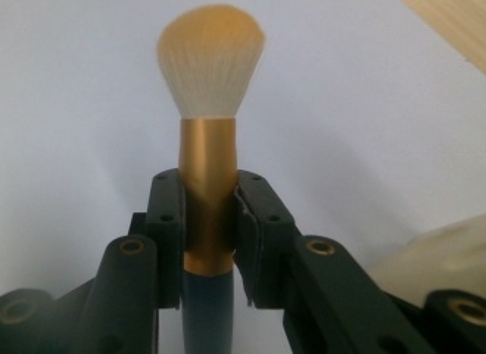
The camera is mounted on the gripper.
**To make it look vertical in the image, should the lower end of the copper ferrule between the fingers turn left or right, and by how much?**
0°

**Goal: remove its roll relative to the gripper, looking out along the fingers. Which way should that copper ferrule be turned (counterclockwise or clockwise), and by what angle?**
turn it 2° clockwise

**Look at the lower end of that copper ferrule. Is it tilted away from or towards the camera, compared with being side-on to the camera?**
away from the camera

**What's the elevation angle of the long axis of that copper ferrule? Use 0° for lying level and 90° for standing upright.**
35°

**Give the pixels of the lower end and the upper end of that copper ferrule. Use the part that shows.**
[209, 275] and [209, 118]

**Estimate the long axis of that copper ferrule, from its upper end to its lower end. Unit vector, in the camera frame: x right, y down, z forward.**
x=-0.03, y=0.97, z=0.23

